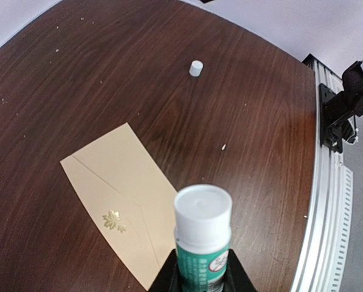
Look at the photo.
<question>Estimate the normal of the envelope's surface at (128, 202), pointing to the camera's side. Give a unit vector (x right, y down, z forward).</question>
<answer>[0.19, -0.40, -0.90]</answer>
